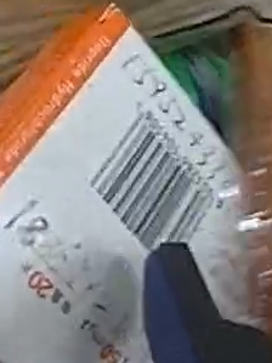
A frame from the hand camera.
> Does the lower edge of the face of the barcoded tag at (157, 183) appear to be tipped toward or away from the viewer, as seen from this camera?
toward
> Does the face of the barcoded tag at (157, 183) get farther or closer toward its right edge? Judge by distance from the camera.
farther
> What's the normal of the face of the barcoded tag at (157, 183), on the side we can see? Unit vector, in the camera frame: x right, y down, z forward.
[0.61, -0.15, -0.77]
